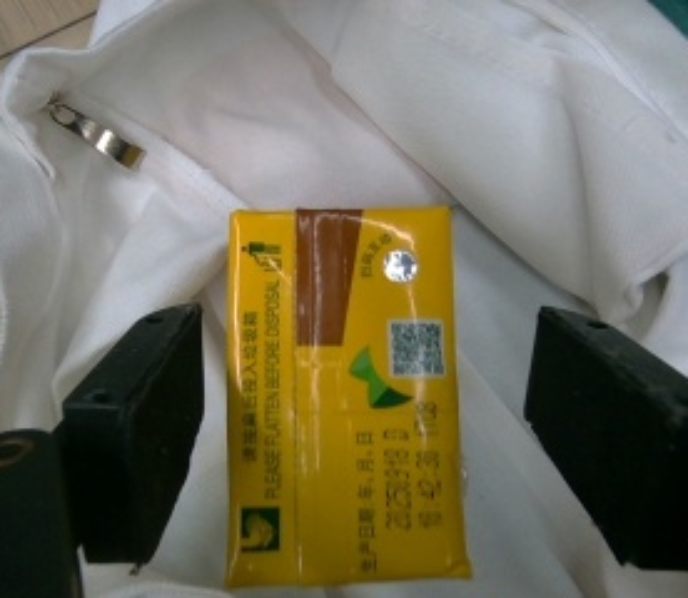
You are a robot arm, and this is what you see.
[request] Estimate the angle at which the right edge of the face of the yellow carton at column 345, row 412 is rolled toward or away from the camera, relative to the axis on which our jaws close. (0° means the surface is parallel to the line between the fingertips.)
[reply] away by 1 degree
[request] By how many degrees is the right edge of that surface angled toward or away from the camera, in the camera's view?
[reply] away by 5 degrees
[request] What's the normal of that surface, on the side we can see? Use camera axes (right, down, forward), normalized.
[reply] x=0.08, y=-0.18, z=-0.98
